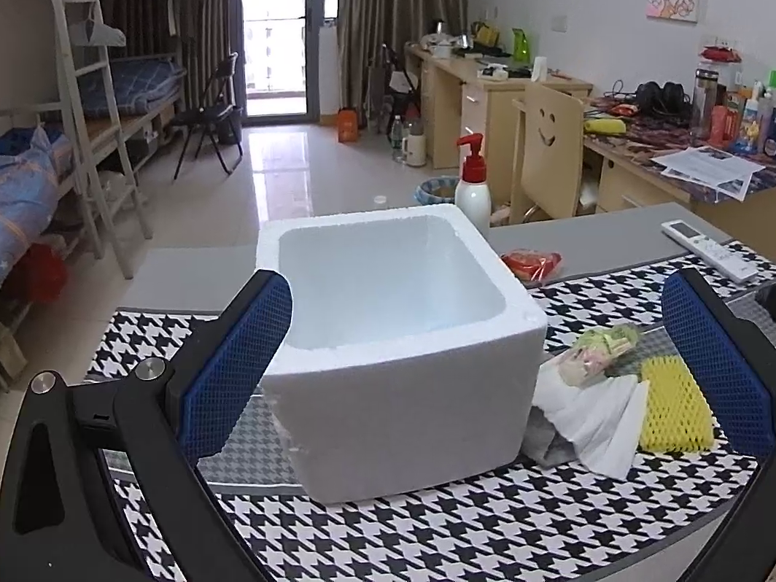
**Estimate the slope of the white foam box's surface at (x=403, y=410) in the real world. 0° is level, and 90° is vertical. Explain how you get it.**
Normal (right, down, forward): [0.21, 0.58, -0.79]
Up: [-0.04, -0.80, -0.59]
Result: 90°

